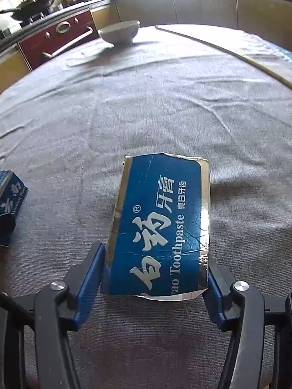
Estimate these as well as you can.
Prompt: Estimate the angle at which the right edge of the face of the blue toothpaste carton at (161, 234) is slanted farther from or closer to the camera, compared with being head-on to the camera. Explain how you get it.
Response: Normal (right, down, forward): (-0.22, -0.47, -0.85)
Result: 9° closer

